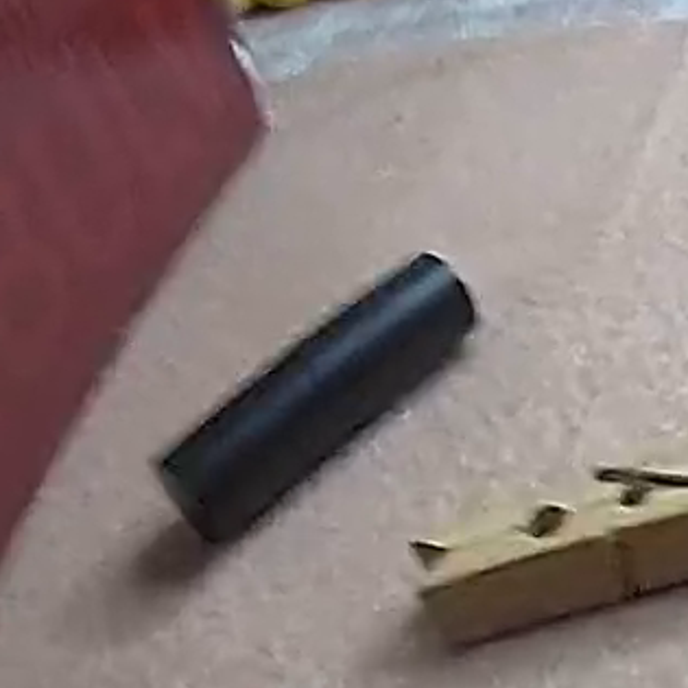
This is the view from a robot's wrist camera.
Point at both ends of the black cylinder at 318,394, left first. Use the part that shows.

179,511 and 464,287

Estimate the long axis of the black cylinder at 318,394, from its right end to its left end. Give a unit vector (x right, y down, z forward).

x=-0.76, y=0.57, z=-0.31

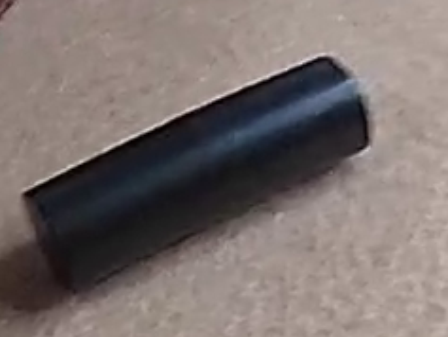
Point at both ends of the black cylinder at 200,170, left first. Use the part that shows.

40,251 and 362,95

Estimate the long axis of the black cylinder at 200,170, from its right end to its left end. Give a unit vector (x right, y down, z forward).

x=-0.86, y=0.43, z=-0.28

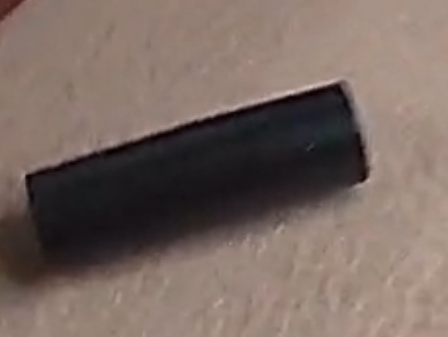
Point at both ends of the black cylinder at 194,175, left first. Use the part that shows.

30,226 and 359,126

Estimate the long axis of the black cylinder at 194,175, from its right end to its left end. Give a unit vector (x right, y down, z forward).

x=-0.96, y=0.29, z=-0.04

